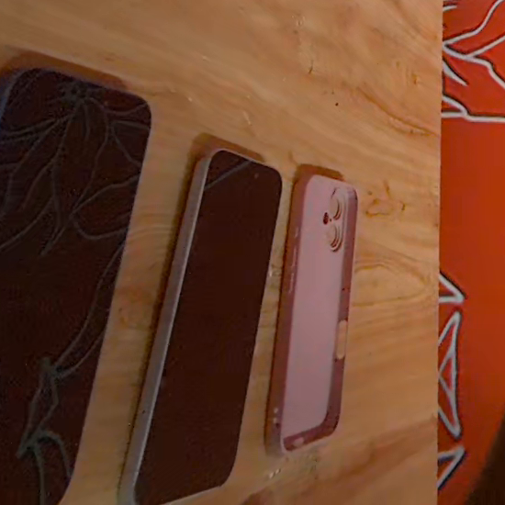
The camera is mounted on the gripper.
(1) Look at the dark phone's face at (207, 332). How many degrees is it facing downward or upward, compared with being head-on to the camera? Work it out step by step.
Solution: Normal (right, down, forward): (0.83, -0.01, -0.56)
Result: Down by 3°.
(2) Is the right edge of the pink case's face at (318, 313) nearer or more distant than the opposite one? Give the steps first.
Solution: Normal (right, down, forward): (0.85, 0.02, -0.52)
Result: More distant.
